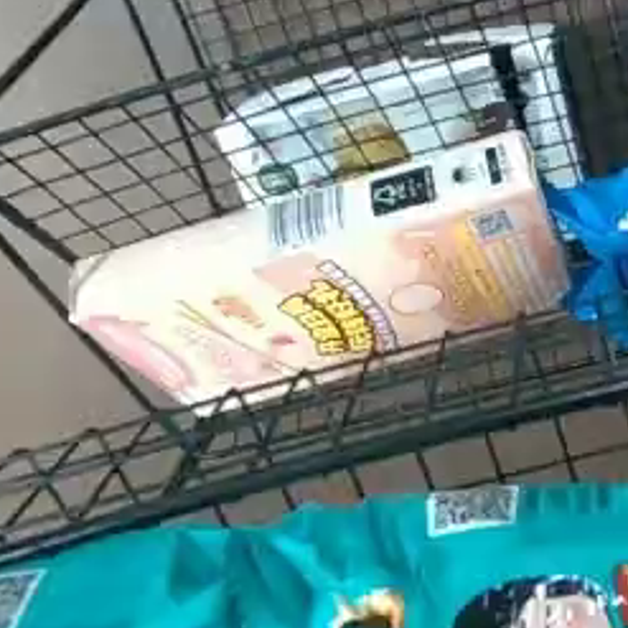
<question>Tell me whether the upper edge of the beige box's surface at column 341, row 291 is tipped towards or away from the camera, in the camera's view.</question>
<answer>Towards</answer>
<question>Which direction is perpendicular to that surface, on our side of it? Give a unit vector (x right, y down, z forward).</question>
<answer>x=0.03, y=0.79, z=-0.61</answer>
